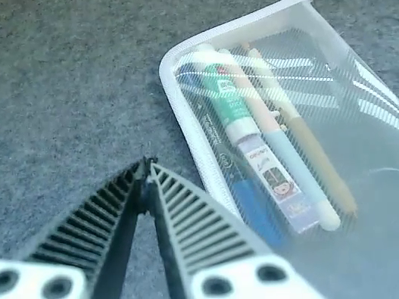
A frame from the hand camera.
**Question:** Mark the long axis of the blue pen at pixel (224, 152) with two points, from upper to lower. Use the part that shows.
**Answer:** (179, 68) and (276, 247)

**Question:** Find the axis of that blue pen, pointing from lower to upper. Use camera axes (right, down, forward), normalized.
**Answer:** x=-0.38, y=-0.79, z=0.48

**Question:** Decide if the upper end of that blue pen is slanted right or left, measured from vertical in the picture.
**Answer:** Left

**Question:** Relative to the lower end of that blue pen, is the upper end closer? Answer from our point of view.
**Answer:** No

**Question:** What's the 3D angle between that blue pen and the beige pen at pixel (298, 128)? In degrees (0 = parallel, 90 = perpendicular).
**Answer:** 4 deg

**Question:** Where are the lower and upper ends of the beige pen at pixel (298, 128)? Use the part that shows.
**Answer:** (354, 215) and (249, 50)

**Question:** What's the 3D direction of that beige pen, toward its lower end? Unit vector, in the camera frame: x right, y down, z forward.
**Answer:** x=0.32, y=0.81, z=-0.49

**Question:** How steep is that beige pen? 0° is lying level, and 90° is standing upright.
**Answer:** 0 deg

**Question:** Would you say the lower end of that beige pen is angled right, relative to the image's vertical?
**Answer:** Yes

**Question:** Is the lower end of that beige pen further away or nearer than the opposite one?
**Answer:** Nearer

